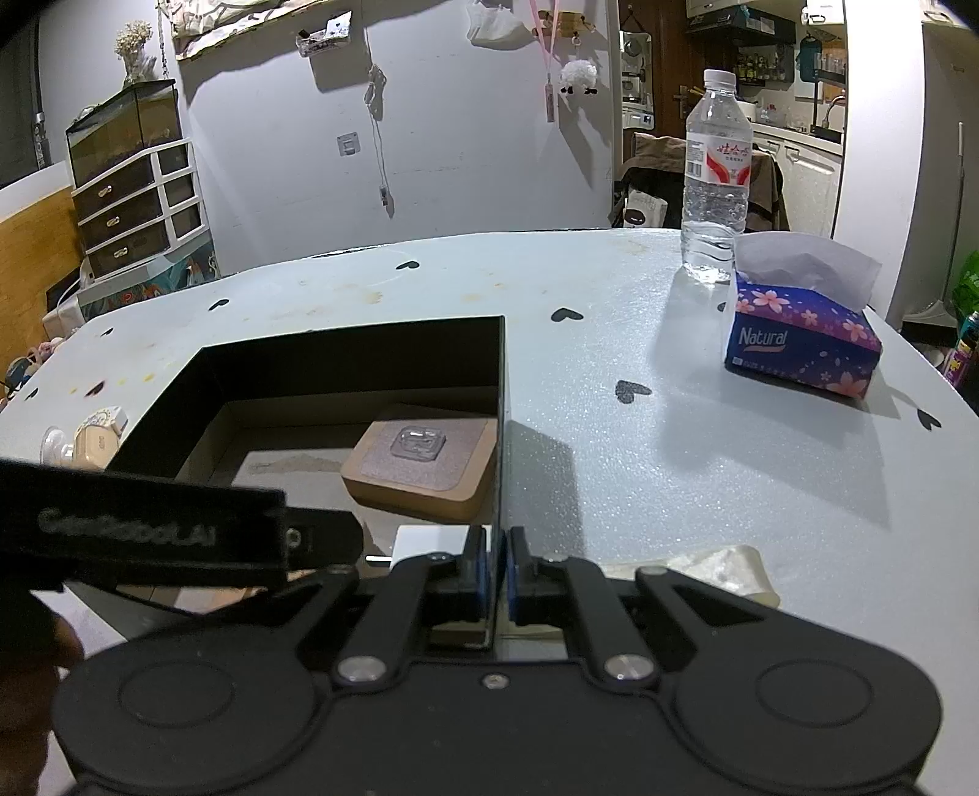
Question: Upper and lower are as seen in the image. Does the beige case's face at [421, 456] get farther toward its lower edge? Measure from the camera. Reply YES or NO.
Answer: NO

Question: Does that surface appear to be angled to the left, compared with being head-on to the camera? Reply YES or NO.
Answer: YES

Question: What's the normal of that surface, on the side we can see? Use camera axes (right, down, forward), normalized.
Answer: [-0.08, -0.78, -0.62]

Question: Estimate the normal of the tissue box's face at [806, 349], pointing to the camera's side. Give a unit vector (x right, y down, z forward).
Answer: [-0.46, 0.54, -0.70]

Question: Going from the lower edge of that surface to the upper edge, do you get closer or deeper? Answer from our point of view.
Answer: Closer.

